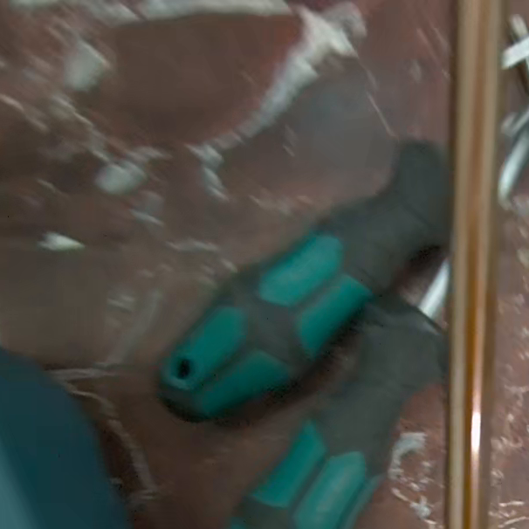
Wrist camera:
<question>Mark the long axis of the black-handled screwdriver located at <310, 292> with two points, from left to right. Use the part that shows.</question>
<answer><169, 408> and <454, 174></answer>
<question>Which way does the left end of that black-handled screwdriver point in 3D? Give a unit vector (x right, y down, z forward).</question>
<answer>(-0.79, 0.61, -0.04)</answer>
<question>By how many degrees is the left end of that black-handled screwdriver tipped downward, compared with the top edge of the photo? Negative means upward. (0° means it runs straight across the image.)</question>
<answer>39</answer>
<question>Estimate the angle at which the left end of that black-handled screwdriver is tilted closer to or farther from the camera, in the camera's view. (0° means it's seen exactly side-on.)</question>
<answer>Closer by 5 degrees</answer>
